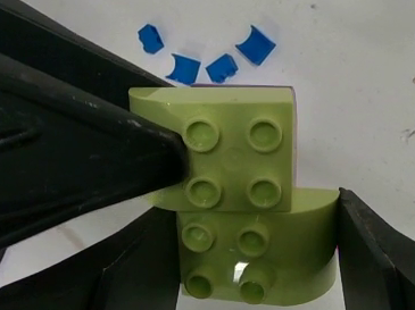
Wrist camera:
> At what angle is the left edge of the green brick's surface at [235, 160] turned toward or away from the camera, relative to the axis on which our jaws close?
Away from the camera by 4 degrees
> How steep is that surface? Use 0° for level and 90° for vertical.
22 degrees
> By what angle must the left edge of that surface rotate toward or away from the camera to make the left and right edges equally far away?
Turn it toward the camera by 10 degrees
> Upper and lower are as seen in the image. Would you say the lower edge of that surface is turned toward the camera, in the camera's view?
No
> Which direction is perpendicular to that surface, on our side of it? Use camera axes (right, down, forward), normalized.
[-0.23, 0.21, -0.95]
